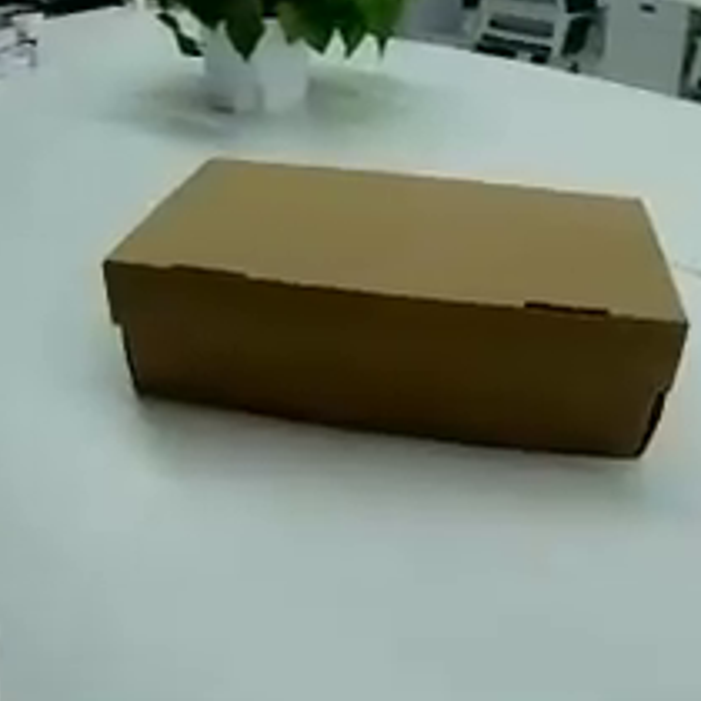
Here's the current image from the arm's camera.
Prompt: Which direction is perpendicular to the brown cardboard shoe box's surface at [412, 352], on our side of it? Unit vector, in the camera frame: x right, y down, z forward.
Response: [-0.21, 0.59, -0.78]

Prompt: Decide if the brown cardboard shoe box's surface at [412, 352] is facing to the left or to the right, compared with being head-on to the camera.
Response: Left

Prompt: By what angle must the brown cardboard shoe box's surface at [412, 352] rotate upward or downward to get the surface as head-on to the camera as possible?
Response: Turn it up by 37°

